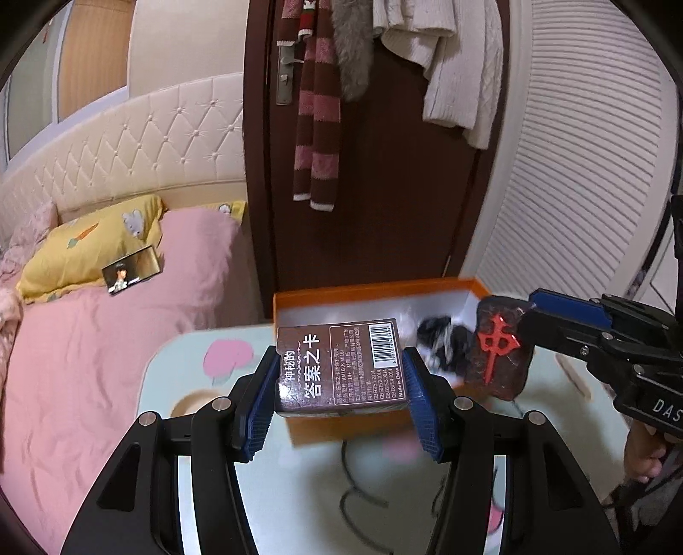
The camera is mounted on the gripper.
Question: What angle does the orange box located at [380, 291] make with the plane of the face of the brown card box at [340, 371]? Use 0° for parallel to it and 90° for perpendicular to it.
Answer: 9°

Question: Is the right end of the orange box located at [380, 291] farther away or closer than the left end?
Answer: farther away

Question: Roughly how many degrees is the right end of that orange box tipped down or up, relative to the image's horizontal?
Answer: up by 6°

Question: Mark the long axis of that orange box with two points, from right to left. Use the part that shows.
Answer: [488, 280] and [270, 302]

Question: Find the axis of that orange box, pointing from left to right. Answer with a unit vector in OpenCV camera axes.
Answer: (0.97, -0.08, 0.23)

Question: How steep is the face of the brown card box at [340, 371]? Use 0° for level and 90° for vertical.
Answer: 19°

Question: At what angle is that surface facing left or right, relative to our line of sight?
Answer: left by 1°

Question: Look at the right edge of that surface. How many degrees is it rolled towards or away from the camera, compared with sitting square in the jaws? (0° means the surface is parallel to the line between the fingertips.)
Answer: towards the camera by 2°

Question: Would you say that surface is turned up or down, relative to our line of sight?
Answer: up

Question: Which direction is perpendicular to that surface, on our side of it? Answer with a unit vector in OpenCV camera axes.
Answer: (-0.01, -0.59, -0.80)

